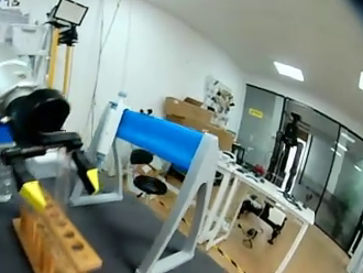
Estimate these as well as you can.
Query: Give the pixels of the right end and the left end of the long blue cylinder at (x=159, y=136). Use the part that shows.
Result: (x=197, y=152) and (x=120, y=123)
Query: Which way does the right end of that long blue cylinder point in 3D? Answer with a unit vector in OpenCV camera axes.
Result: x=0.78, y=0.26, z=-0.57
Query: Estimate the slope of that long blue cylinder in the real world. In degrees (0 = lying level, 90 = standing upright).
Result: 1°
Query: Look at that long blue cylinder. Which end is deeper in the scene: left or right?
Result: Left
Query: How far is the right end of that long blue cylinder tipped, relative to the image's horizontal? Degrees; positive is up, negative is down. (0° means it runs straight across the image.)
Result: -21
